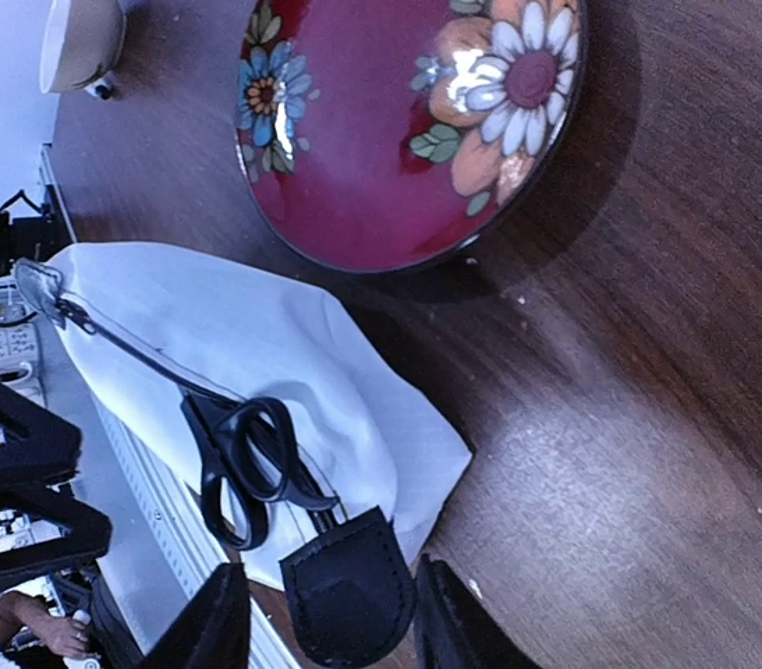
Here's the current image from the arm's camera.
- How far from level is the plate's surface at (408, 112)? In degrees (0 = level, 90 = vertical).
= 1°.
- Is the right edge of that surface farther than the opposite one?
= Nope.
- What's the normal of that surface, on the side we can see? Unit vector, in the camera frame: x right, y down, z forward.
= (-0.65, 0.11, -0.75)
